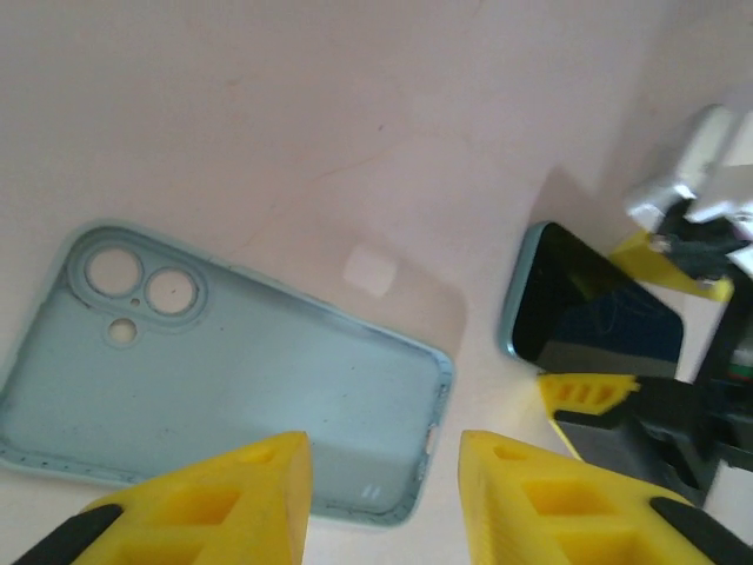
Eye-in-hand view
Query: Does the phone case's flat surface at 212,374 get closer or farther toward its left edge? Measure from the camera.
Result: closer
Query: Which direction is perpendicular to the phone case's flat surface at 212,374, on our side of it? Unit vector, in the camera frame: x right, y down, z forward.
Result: x=0.49, y=-0.06, z=-0.87
